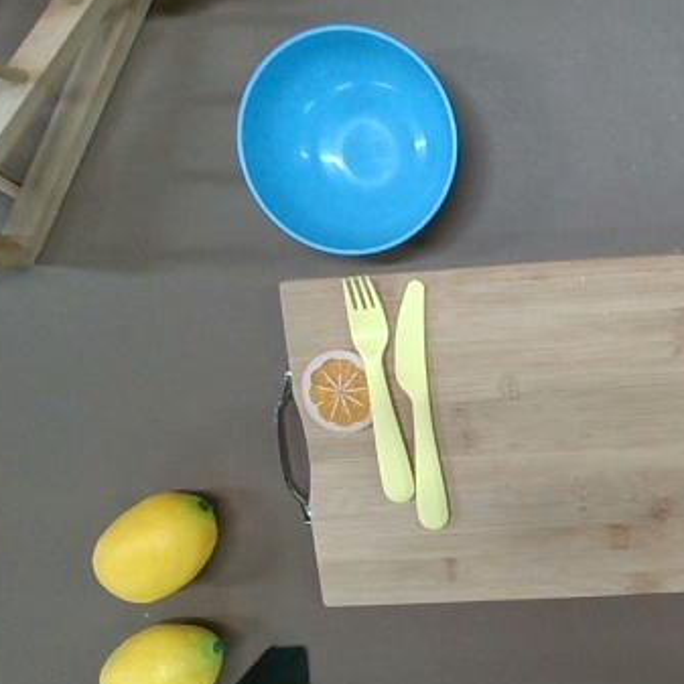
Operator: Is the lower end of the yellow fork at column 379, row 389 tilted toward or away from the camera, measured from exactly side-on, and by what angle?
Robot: 9° away from the camera
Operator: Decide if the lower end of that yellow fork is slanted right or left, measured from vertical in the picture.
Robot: Right
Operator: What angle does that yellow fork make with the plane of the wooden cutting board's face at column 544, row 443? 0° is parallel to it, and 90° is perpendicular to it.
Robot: 1°
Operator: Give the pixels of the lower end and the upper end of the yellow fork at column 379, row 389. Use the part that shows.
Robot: column 400, row 502 and column 359, row 275
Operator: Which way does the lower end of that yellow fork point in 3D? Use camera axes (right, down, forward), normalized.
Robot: (0.17, 0.98, 0.08)
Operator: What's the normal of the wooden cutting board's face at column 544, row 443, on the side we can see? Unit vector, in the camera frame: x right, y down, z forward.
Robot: (-0.33, 0.15, -0.93)
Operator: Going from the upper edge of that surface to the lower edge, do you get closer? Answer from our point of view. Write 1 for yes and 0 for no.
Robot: 0
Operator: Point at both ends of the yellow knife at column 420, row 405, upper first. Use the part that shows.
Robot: column 405, row 281 and column 435, row 529
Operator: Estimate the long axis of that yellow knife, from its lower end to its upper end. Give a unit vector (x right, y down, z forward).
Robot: (-0.13, -0.99, -0.10)
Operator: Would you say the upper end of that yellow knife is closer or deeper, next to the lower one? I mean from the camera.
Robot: Closer
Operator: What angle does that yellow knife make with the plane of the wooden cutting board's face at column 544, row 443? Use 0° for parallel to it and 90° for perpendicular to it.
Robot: 1°
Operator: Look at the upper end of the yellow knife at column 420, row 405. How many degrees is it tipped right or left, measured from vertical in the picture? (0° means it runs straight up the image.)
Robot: 7° left
